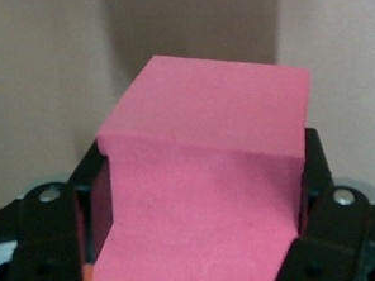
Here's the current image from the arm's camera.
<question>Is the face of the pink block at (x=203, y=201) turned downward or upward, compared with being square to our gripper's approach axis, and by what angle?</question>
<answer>down by 6°</answer>
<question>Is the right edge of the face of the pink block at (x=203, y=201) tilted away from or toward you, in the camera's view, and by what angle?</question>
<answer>toward by 12°</answer>
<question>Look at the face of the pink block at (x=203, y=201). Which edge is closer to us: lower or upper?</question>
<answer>upper</answer>
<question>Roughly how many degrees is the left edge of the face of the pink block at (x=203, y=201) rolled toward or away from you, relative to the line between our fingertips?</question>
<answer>away by 6°</answer>
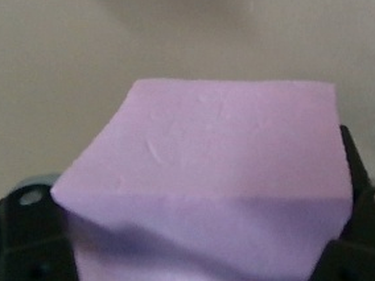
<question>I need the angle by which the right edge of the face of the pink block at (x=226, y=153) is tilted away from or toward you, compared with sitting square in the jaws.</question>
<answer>away by 1°</answer>
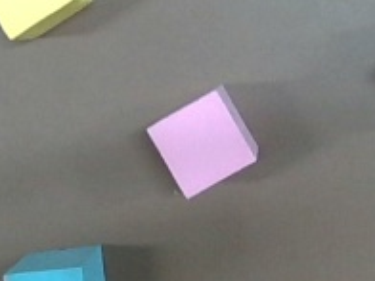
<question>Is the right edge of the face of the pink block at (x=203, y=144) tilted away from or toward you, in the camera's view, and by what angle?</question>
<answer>toward by 8°</answer>
